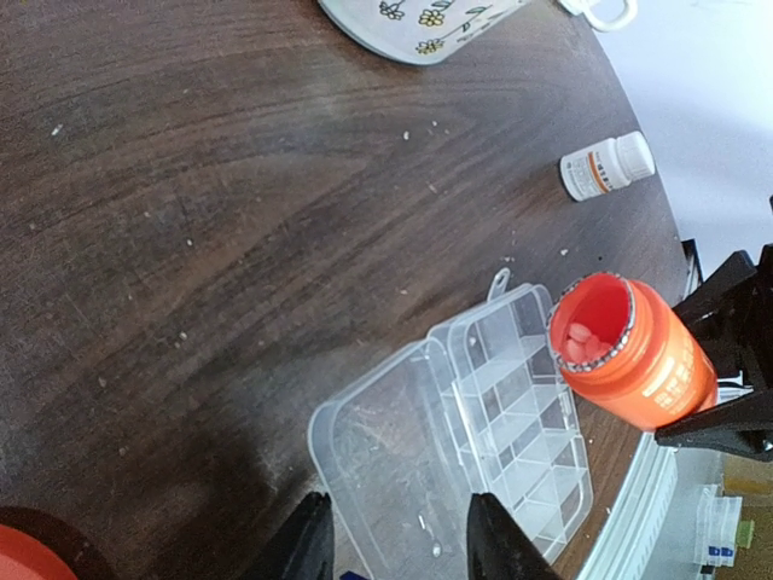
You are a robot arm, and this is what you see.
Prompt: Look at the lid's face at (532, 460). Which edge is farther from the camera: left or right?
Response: Right

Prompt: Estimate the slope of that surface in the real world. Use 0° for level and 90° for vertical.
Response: 8 deg

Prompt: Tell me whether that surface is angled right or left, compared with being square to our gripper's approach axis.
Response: Right

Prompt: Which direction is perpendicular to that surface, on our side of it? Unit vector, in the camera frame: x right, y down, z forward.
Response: x=0.47, y=-0.14, z=-0.87

